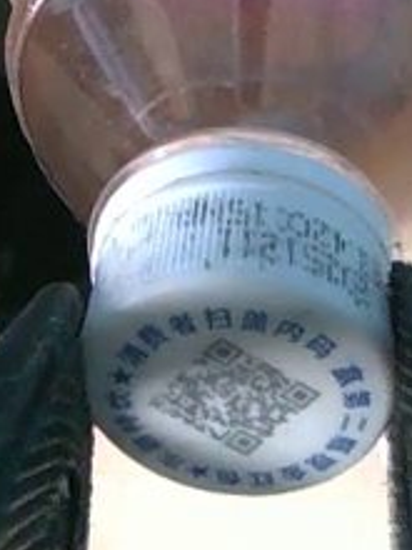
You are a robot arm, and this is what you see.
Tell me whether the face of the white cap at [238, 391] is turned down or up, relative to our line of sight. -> down
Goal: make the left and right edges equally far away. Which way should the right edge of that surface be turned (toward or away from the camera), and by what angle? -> turn it away from the camera by 6 degrees
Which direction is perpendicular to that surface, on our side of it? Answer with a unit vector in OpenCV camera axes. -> (-0.09, 0.69, -0.72)
